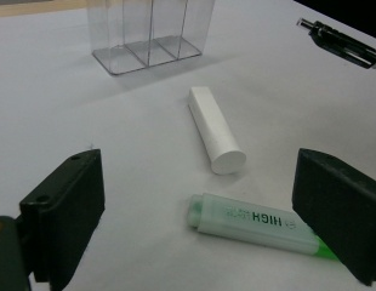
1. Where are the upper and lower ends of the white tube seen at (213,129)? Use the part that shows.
(195,86) and (232,172)
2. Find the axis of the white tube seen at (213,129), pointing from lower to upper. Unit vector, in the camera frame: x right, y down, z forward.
[-0.22, -0.71, 0.67]
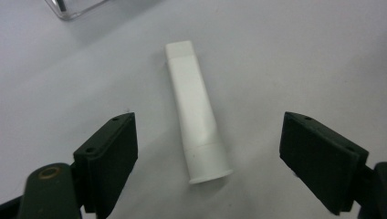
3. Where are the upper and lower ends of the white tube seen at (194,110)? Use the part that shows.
(178,41) and (210,180)
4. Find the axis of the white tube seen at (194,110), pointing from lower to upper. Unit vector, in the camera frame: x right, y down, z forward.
[-0.21, -0.93, 0.31]
